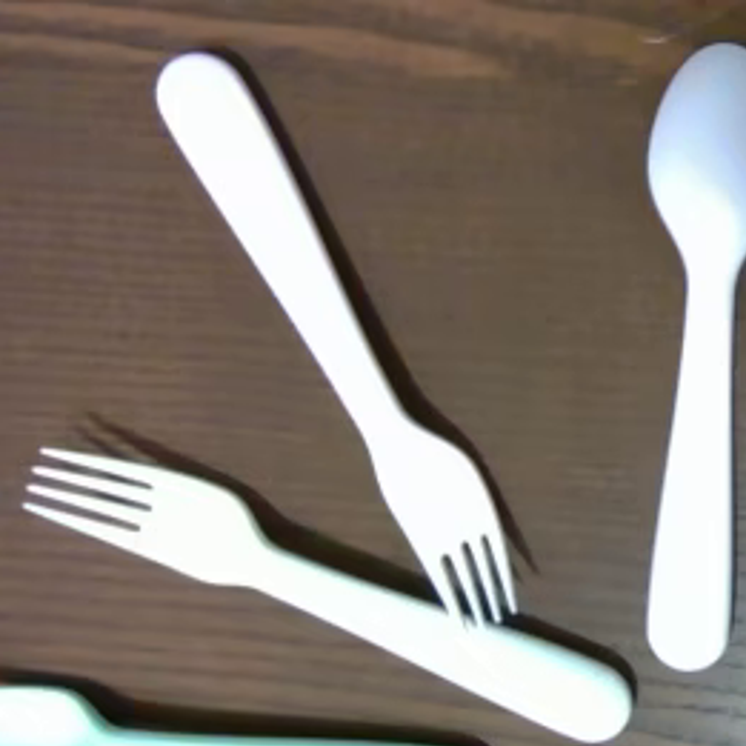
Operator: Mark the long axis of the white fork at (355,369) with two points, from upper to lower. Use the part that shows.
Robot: (169,60) and (504,617)
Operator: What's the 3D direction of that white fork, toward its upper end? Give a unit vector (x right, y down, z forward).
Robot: (-0.44, -0.87, 0.24)
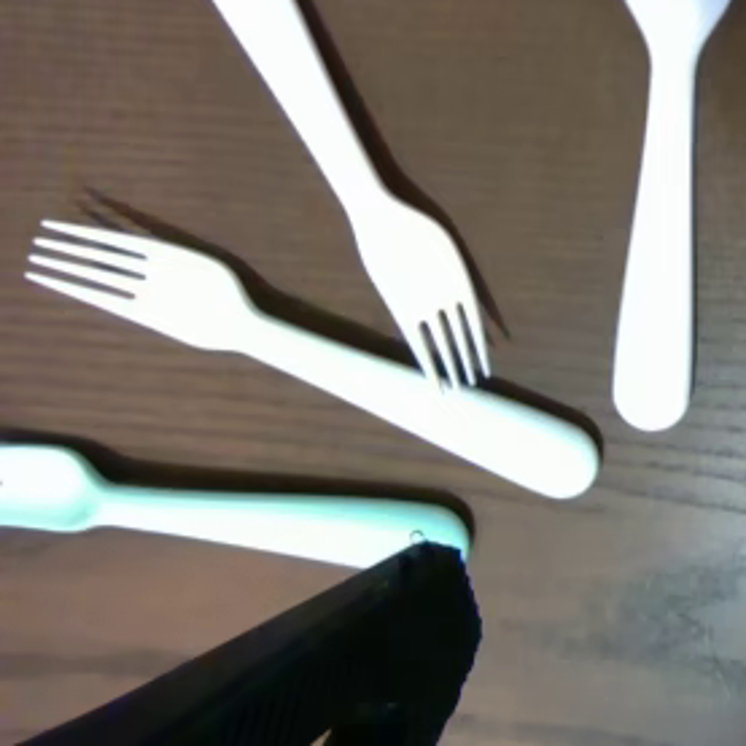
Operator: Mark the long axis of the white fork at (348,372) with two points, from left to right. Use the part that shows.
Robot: (34,234) and (591,480)
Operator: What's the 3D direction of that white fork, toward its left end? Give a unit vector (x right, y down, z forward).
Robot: (-0.82, -0.43, 0.37)
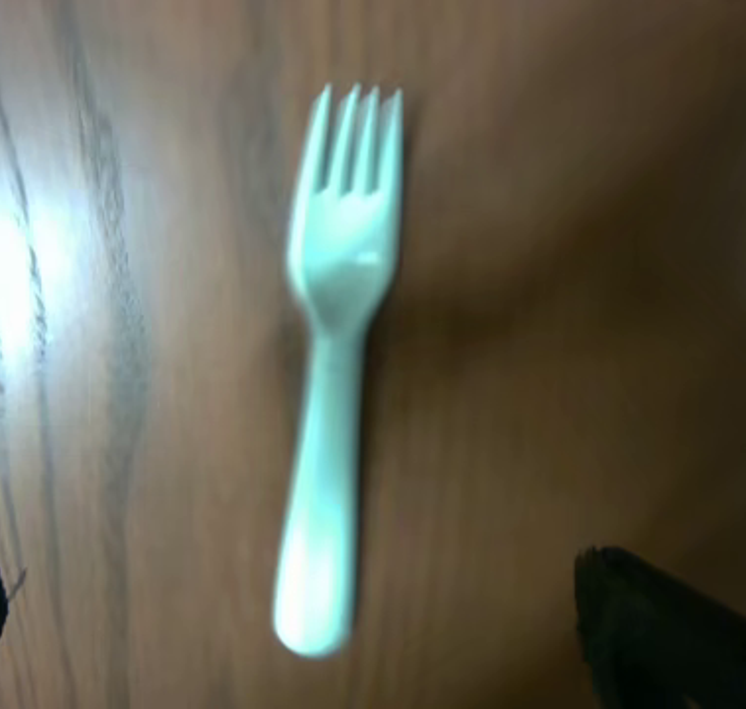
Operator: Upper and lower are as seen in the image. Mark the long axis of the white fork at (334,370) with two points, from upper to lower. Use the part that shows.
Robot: (355,87) and (311,657)
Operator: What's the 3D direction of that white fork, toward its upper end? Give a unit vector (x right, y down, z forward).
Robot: (0.09, -0.96, -0.27)
